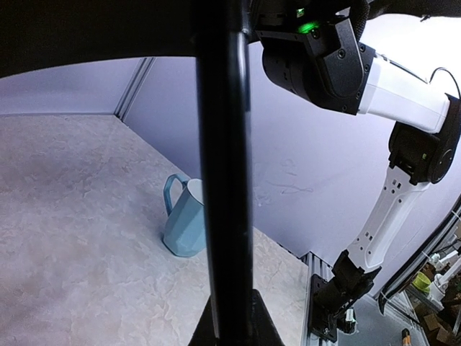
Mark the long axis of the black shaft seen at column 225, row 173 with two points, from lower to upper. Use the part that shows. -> column 235, row 345 and column 217, row 0
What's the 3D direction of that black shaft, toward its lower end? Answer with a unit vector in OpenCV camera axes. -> [0.05, 0.98, 0.22]
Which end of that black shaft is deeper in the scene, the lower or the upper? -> the lower end
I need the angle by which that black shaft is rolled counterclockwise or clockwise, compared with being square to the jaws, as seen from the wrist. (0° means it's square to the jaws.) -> 1° counterclockwise
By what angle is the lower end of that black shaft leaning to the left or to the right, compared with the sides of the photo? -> 3° to the right
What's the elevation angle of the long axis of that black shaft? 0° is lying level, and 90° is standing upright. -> 54°
